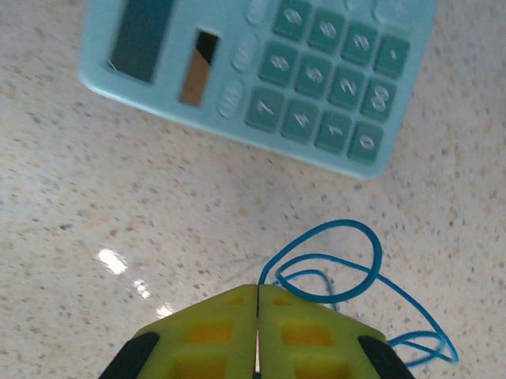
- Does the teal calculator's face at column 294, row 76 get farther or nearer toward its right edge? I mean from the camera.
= farther
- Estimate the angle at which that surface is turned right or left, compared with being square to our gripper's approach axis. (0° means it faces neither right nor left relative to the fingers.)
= right by 10 degrees
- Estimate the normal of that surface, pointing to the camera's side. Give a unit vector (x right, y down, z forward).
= x=0.14, y=0.09, z=-0.99
